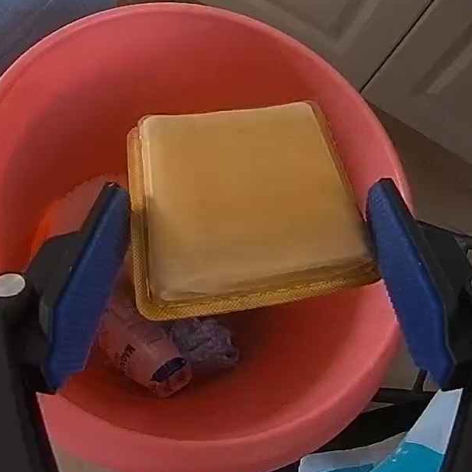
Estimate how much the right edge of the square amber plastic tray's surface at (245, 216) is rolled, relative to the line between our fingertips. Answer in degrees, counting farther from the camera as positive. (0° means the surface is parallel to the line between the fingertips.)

0

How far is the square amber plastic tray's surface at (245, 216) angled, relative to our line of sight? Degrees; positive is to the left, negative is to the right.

-1

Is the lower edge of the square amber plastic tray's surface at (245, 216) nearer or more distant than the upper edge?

nearer

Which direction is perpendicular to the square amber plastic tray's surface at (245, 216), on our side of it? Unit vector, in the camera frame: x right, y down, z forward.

[0.00, -0.35, -0.94]

